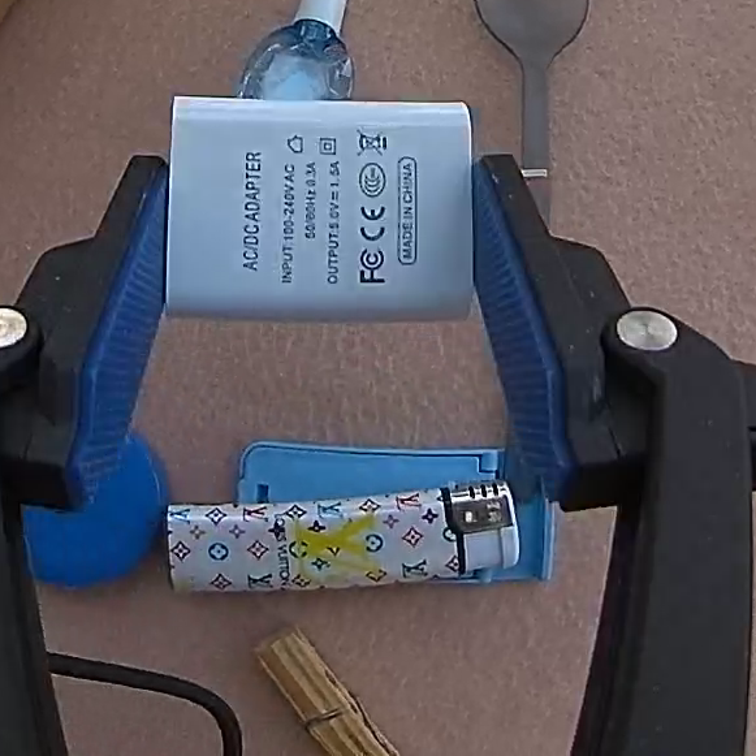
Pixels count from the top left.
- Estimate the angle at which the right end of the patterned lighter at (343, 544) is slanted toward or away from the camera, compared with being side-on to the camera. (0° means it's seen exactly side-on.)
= 1 deg away
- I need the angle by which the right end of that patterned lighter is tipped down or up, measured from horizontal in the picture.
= 6 deg up
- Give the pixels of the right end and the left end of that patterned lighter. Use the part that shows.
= (517, 517) and (168, 554)
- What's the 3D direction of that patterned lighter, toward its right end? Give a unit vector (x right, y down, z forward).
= x=0.99, y=-0.12, z=0.08
